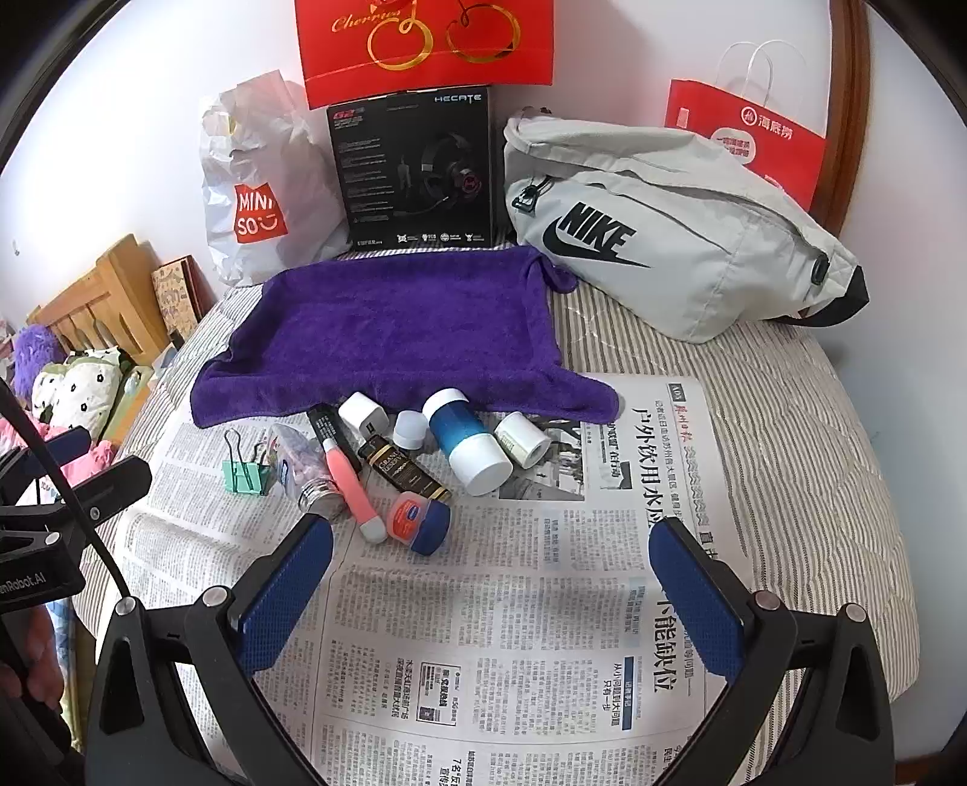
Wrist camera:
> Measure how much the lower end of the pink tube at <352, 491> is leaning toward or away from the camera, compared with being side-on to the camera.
toward by 27 degrees
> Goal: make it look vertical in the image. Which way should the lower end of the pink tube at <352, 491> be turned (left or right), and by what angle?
turn it left by 28 degrees
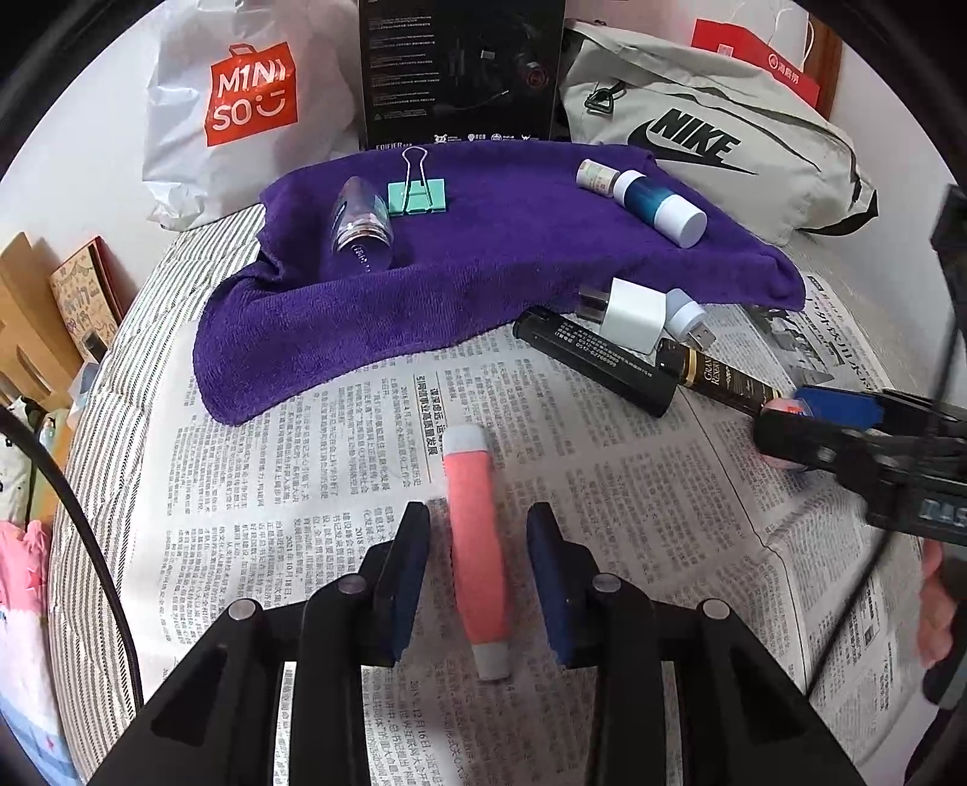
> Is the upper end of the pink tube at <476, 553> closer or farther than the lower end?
farther
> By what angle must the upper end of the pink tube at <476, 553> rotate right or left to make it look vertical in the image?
turn it right by 7 degrees
